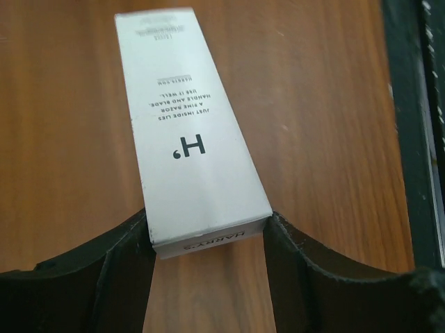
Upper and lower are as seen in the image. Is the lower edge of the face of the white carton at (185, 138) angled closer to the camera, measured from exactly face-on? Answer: yes
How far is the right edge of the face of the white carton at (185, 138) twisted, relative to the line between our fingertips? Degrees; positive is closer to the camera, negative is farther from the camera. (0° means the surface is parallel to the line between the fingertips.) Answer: -2
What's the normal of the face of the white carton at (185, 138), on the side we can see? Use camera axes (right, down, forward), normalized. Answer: [0.04, -0.47, -0.88]
